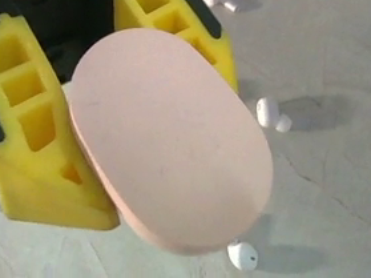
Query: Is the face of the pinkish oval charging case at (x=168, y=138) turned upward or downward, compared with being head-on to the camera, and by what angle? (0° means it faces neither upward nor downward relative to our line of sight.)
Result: up by 15 deg
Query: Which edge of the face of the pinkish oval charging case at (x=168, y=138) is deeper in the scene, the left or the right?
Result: right
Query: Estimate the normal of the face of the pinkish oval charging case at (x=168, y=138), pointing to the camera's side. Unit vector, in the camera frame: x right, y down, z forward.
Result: x=0.17, y=-0.26, z=-0.95
